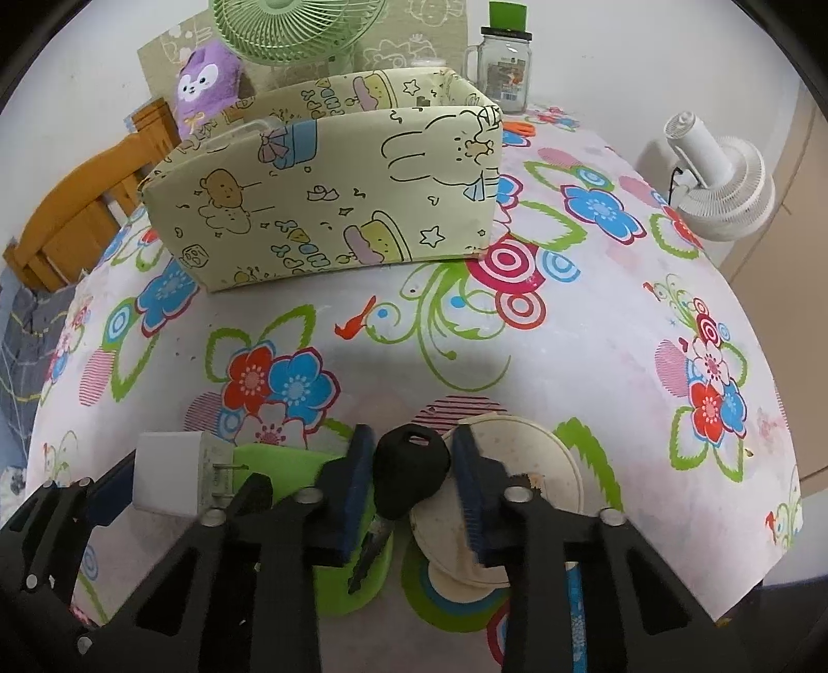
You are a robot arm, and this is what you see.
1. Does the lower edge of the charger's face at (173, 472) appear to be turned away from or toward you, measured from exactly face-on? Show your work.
Normal (right, down, forward): x=-0.05, y=-0.53, z=-0.85
Result: toward
